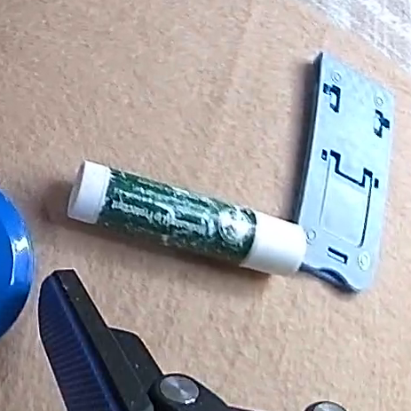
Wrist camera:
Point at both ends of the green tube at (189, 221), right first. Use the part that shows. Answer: (304, 255) and (71, 186)
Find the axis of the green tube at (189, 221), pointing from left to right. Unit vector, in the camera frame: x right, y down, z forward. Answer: (0.89, 0.27, 0.36)
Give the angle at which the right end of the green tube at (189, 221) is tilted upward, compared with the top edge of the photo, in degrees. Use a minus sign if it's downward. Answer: -16
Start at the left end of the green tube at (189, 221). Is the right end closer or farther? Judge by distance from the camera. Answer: Farther.
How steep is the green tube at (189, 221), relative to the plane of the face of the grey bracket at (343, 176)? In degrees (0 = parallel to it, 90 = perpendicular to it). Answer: 1°.
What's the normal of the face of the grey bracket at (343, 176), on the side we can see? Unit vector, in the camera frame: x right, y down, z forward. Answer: (0.40, -0.25, -0.88)
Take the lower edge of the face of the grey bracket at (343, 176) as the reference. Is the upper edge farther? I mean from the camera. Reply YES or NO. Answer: YES
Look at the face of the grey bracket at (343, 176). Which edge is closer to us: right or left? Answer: The left edge.
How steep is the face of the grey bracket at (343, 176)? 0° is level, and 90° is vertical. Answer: 3°.
